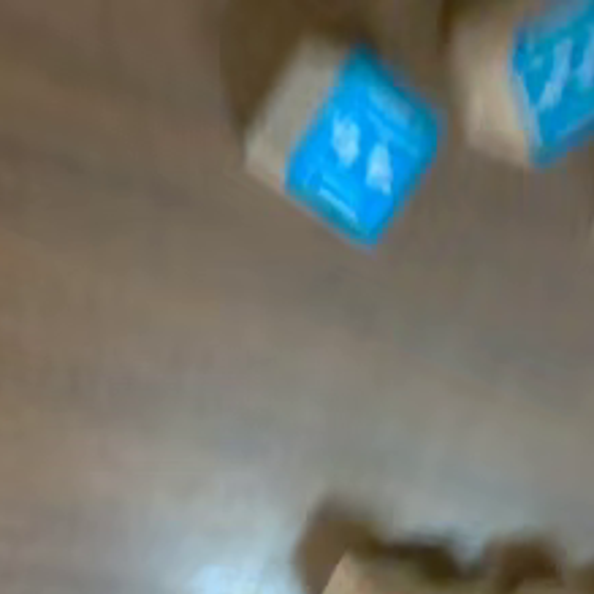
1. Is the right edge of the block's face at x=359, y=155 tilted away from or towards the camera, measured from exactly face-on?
away
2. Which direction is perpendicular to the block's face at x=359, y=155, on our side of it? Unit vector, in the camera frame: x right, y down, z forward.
(0.33, 0.33, -0.89)
